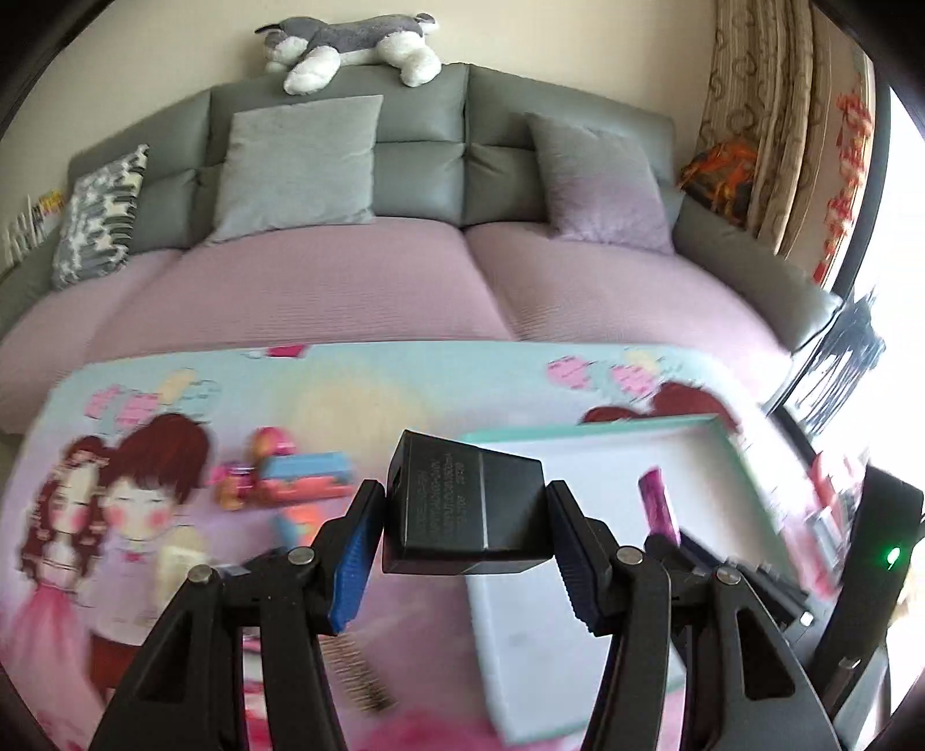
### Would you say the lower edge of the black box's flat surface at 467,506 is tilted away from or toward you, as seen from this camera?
Toward me

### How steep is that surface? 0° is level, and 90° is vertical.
15°

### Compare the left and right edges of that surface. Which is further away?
The right edge

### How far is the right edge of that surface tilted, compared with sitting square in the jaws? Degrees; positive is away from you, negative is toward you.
18

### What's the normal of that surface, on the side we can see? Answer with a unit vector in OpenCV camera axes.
x=0.33, y=-0.63, z=-0.70

